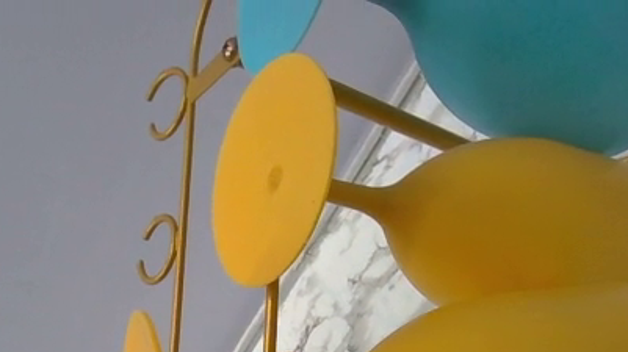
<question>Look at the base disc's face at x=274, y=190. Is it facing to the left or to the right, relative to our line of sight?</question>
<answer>left</answer>
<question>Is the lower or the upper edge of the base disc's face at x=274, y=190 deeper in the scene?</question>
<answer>upper</answer>
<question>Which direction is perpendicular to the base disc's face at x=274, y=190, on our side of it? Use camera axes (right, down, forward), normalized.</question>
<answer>[-0.81, -0.20, -0.54]</answer>
